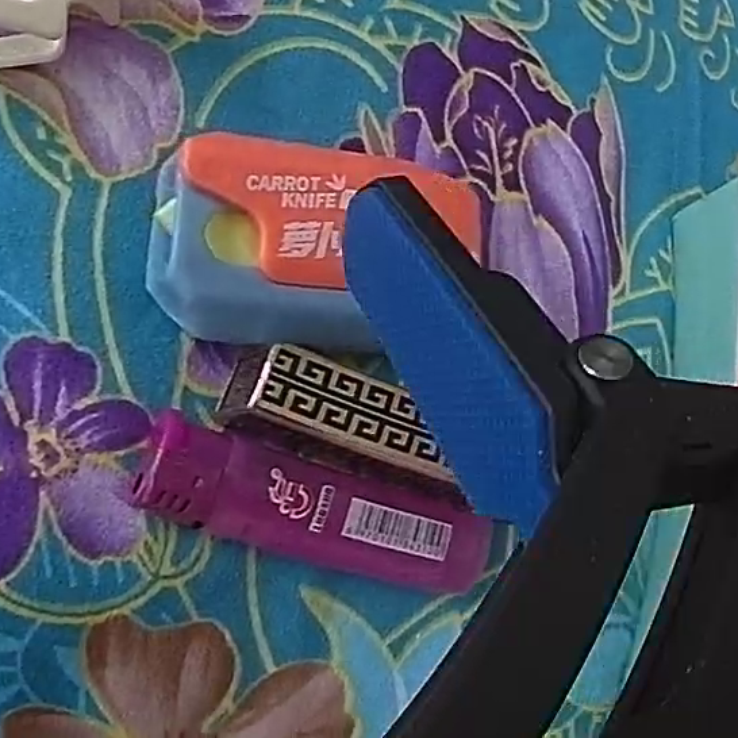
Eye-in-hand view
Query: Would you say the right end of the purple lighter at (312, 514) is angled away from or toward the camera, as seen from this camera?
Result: Away
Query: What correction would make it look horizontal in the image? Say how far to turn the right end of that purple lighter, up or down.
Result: Turn it up by 16°
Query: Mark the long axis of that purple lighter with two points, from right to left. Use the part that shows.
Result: (489, 556) and (138, 456)
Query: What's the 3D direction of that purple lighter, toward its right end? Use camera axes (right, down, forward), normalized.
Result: (0.84, 0.33, 0.43)
